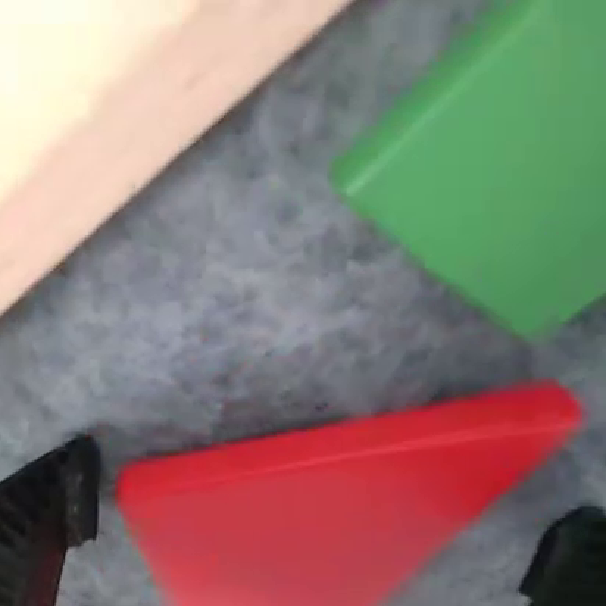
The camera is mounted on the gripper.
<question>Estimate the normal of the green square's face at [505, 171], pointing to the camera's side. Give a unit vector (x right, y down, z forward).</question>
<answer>[0.15, 0.48, -0.86]</answer>
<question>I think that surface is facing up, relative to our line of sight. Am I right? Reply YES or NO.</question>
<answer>NO</answer>
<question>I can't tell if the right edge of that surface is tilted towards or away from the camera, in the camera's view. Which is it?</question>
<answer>away from the camera</answer>
